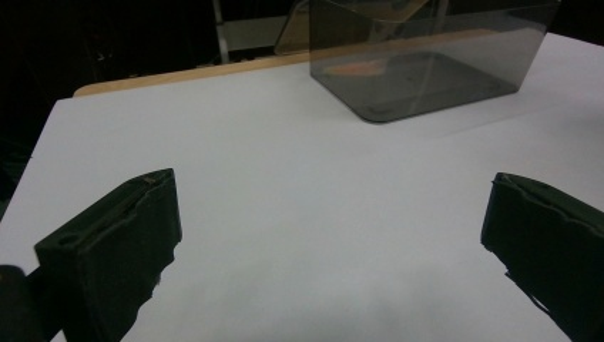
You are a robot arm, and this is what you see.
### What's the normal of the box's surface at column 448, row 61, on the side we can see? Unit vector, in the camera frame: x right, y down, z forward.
(0.39, 0.58, -0.72)

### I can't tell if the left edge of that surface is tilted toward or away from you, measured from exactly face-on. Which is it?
Toward

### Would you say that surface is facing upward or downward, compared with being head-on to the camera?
Down

